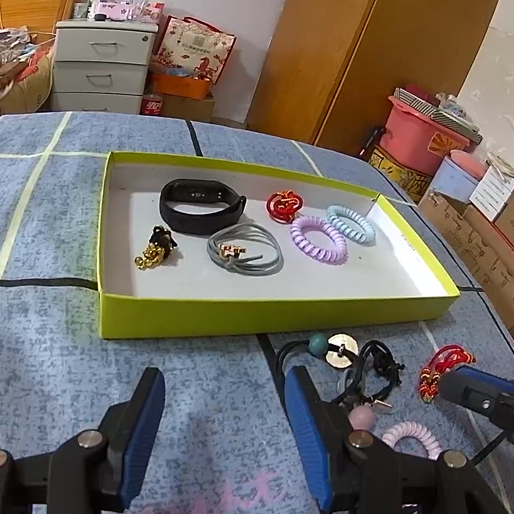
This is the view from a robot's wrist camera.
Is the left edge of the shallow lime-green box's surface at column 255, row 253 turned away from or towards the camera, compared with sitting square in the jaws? Towards the camera
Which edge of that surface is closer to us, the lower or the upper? The lower edge
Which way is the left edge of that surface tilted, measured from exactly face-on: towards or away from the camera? Towards the camera
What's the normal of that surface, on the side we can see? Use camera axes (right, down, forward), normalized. (0.33, -0.72, -0.61)
